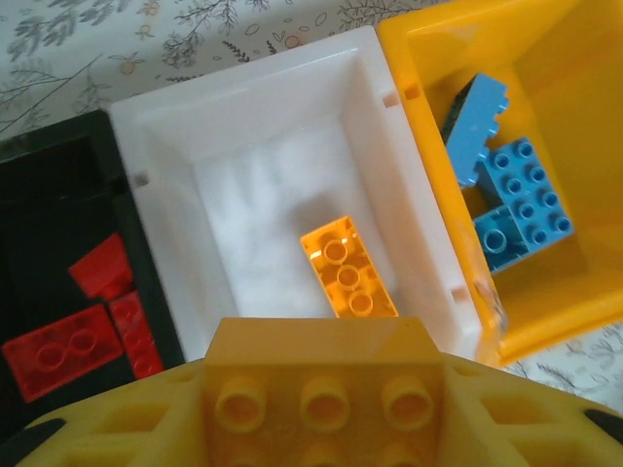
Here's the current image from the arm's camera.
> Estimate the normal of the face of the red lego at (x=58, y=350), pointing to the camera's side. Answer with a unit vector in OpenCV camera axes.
(0.54, -0.22, -0.81)
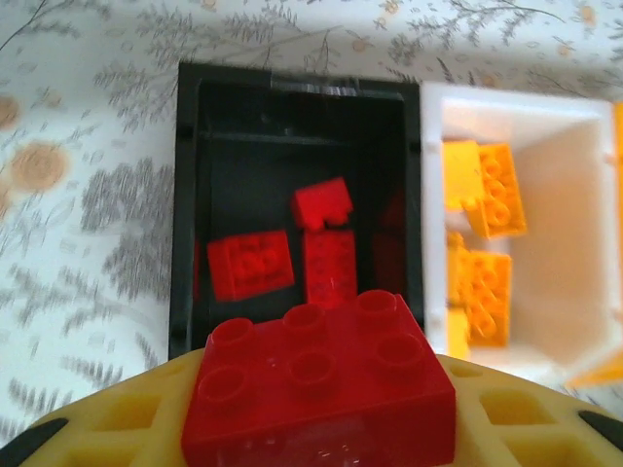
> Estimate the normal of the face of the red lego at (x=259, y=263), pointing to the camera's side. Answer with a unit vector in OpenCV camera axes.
(0.63, -0.11, -0.77)
